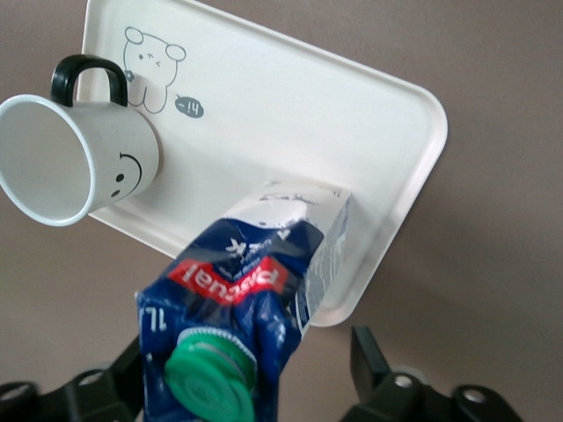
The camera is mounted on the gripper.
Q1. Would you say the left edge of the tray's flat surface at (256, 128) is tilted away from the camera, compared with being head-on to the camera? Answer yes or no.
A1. yes

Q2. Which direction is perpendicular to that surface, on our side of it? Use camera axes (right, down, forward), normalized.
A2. x=-0.27, y=0.28, z=-0.92

